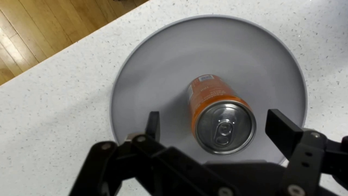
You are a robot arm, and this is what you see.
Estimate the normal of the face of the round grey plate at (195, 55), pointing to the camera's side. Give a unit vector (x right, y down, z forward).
[0.01, 0.31, -0.95]

